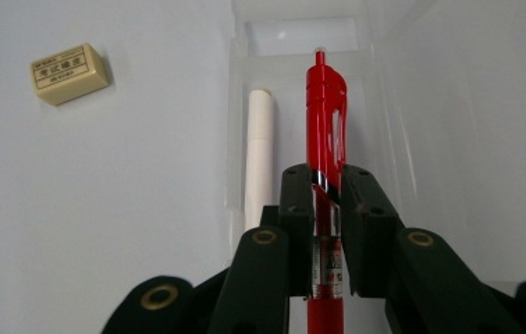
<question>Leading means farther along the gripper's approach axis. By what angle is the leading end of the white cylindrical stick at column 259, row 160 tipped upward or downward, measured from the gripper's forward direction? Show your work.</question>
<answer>Ends: upper column 262, row 89; lower column 255, row 230
Axis, lower to upper (right, down, forward): x=0.04, y=-0.95, z=0.29
Fingers: x=0.09, y=-0.29, z=0.95
Result: up by 56 degrees</answer>
